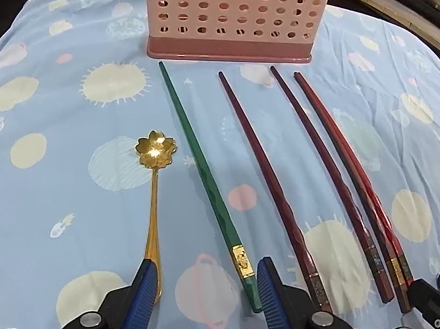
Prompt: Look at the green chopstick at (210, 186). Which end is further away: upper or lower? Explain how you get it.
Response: Ends: lower (260, 311); upper (159, 61)
Axis, upper to lower (right, down, forward): x=0.34, y=0.75, z=-0.57
Result: upper

